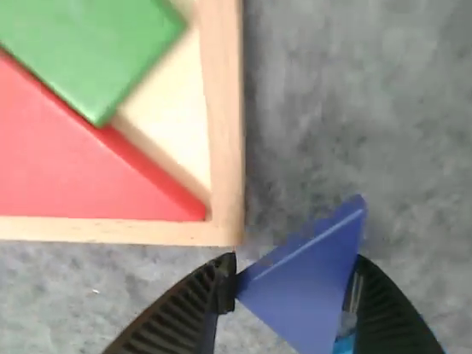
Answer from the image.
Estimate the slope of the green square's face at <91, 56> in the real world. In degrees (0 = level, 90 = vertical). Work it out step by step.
Normal (right, down, forward): (-0.12, 0.42, -0.90)
Up: (-0.11, 0.42, -0.90)
Result: 1 degree
